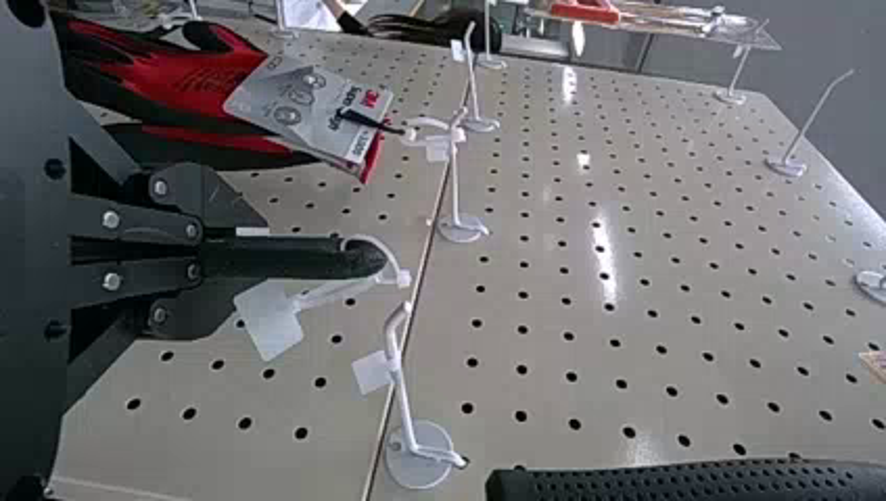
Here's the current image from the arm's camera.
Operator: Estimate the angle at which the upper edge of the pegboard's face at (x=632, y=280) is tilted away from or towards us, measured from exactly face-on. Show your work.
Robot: Normal (right, down, forward): (0.07, -0.73, -0.68)
Result: away from us by 47 deg
